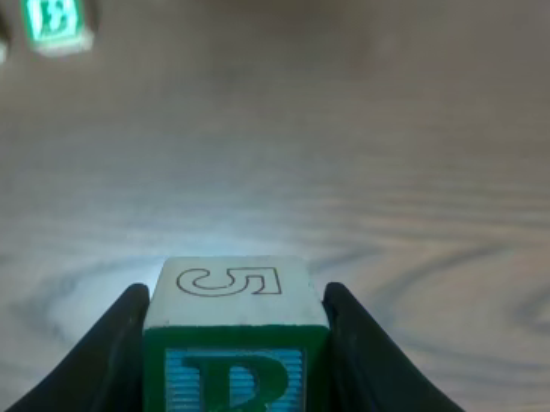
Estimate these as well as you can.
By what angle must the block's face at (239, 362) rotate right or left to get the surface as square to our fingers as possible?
turn it 2 deg left
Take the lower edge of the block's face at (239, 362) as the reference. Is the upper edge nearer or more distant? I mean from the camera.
nearer
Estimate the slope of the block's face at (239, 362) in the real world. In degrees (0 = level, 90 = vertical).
8 deg
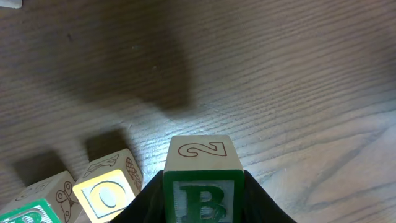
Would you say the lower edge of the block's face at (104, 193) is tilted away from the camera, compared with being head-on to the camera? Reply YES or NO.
YES
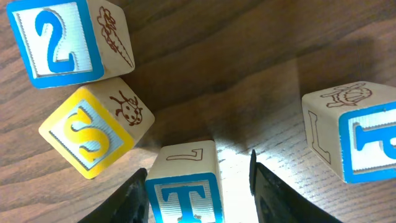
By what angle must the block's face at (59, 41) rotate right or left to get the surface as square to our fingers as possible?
turn it 5 deg right
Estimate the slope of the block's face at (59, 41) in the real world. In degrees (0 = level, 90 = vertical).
1 deg
